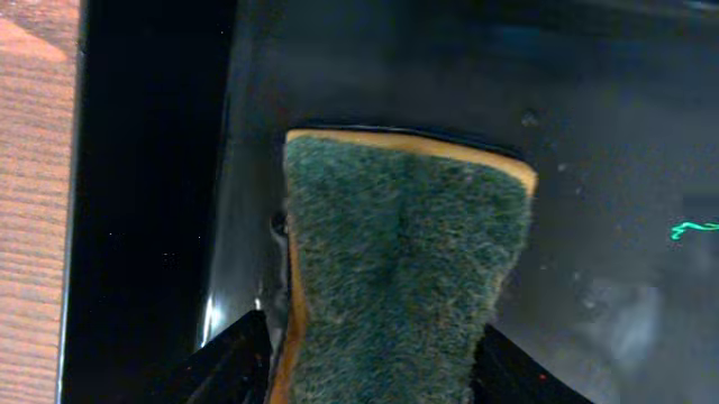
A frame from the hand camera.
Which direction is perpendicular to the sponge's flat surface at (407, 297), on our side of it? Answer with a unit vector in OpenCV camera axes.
[-0.05, -0.03, -1.00]
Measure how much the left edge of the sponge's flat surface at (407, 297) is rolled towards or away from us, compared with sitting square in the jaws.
away from us by 3°
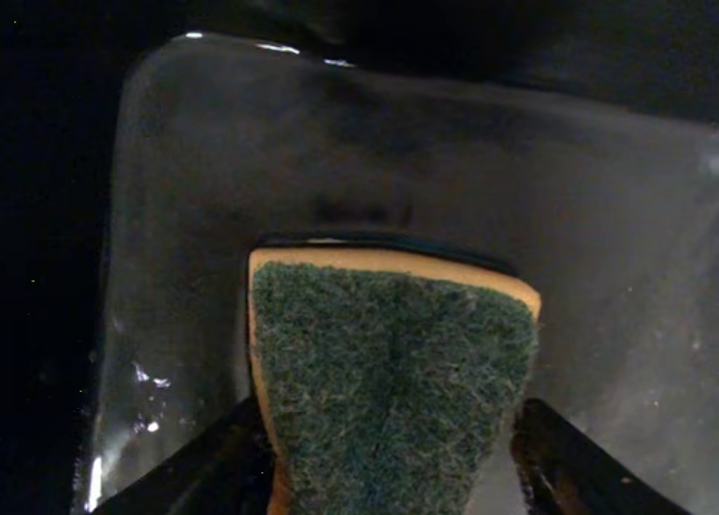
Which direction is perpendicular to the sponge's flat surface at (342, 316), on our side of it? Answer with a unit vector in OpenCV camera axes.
[0.00, 0.12, -0.99]
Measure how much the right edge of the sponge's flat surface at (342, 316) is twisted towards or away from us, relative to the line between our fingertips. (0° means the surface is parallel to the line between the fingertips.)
away from us by 4°
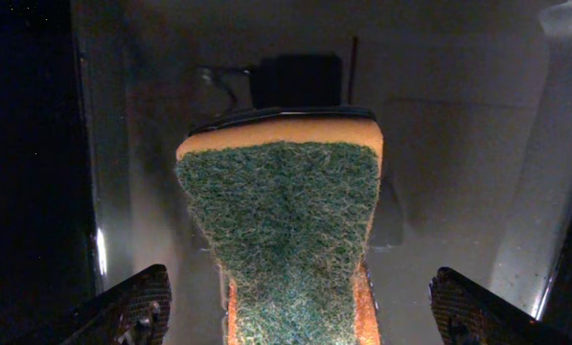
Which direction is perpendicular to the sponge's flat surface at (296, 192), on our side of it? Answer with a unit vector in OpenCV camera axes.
[-0.09, 0.35, -0.93]
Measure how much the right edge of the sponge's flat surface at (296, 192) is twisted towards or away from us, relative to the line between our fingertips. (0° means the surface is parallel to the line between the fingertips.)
towards us by 3°
